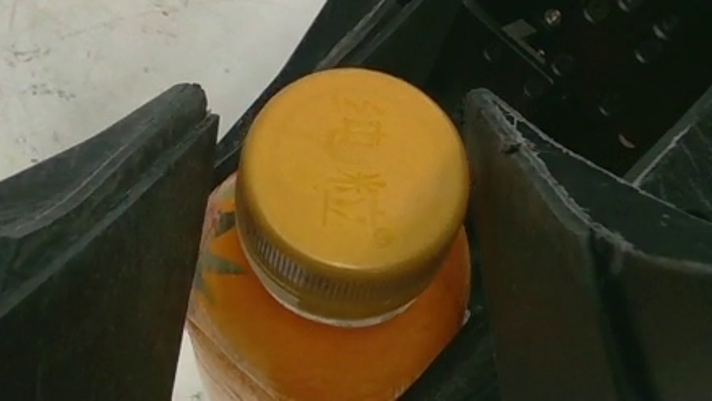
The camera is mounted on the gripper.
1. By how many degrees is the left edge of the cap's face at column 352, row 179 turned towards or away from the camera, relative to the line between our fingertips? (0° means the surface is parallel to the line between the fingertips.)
8 degrees towards the camera
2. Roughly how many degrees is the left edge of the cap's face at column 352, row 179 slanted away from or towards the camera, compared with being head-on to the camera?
8 degrees towards the camera
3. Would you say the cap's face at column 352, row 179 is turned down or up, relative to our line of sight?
up
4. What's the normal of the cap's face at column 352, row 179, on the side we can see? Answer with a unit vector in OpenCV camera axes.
x=0.13, y=-0.38, z=-0.92
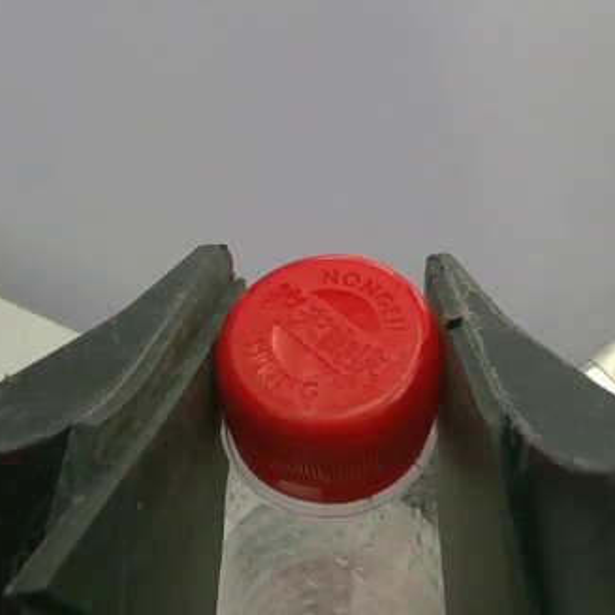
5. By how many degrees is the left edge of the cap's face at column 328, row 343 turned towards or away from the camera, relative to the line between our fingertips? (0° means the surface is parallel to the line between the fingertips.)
1 degree away from the camera
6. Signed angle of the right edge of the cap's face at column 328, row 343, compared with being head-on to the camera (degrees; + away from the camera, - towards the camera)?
-4
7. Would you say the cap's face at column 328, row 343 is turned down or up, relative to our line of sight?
up
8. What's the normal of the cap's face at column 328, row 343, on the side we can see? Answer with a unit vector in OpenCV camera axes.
x=-0.07, y=-0.61, z=-0.79
